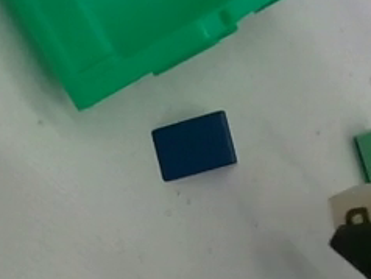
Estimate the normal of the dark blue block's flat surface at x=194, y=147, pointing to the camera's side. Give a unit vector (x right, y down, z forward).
(-0.04, -0.05, -1.00)
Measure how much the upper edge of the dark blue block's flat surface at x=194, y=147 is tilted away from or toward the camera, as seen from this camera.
Away by 2°
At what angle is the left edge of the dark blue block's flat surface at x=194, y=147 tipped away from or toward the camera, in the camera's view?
Away by 1°
